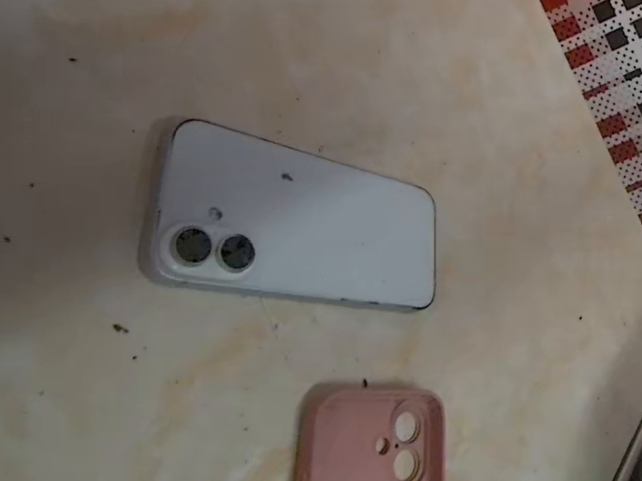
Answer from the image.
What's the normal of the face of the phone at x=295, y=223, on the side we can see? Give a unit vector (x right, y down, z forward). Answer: (0.62, -0.27, -0.73)
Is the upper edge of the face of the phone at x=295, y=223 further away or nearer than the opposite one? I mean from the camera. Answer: further away
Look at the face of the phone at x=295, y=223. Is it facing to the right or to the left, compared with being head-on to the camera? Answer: right
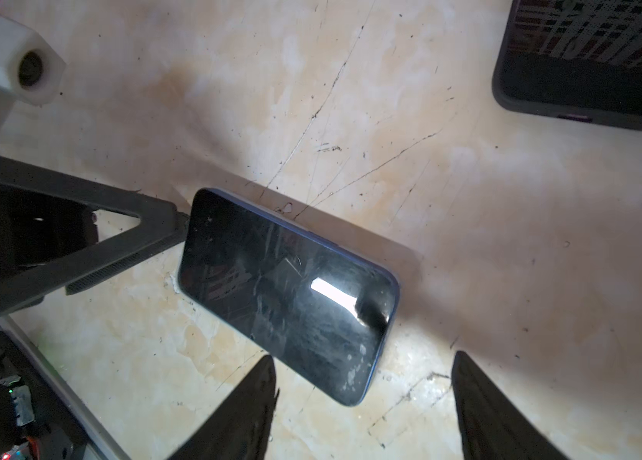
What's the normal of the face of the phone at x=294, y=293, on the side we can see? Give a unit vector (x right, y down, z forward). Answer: (-0.48, 0.05, -0.87)
